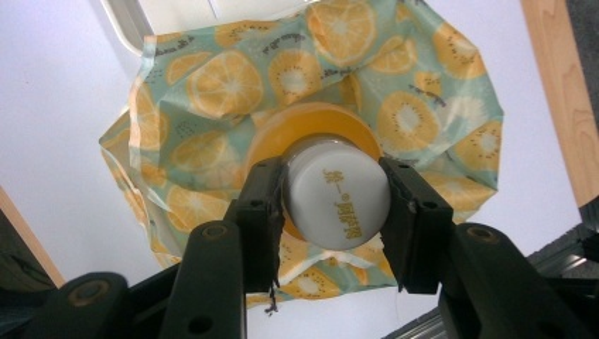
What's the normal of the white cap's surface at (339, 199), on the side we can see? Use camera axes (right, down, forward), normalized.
[0.07, 0.06, -1.00]
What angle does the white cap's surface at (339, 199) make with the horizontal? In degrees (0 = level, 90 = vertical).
8 degrees
